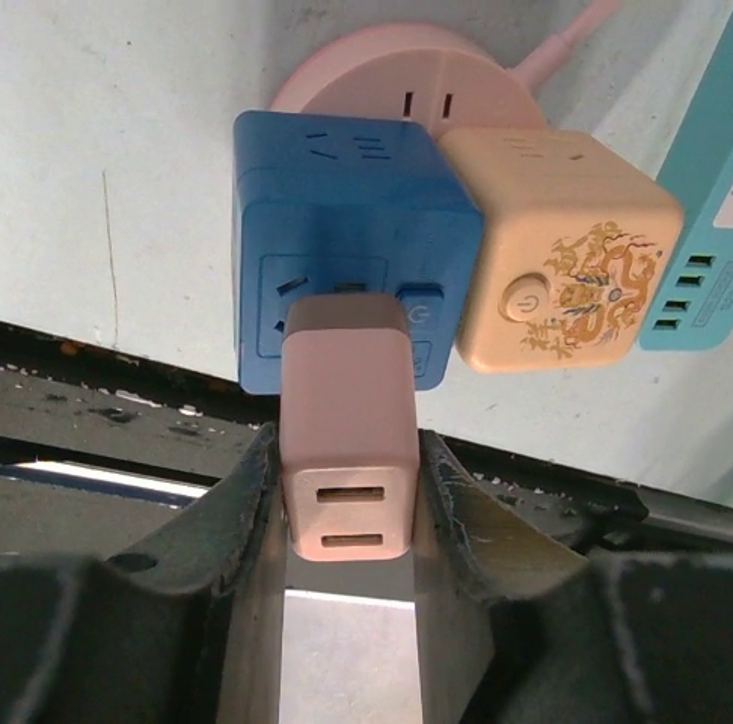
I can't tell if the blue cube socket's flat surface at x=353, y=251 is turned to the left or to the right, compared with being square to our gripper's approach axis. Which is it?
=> Right
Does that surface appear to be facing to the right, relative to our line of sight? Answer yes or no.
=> Yes
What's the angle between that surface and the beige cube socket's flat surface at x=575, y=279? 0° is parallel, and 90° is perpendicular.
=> 4°
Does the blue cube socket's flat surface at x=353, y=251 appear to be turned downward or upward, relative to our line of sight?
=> Down
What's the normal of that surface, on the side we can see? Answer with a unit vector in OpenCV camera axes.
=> (0.18, 0.61, -0.77)
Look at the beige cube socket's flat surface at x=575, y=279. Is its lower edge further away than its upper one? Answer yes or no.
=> Yes
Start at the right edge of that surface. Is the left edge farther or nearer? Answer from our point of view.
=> Nearer
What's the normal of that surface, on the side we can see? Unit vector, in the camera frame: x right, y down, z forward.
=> (0.24, 0.62, -0.75)
